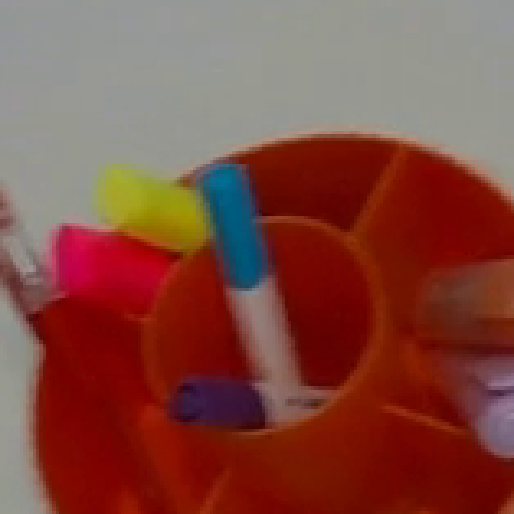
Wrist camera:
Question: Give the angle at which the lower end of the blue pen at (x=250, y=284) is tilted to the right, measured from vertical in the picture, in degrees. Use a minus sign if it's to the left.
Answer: 15

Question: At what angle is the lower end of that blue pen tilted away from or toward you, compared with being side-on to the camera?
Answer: away by 21°

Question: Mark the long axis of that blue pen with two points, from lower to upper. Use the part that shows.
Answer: (x=281, y=398) and (x=218, y=165)

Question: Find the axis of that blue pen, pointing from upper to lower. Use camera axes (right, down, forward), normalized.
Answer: x=0.26, y=0.91, z=0.34

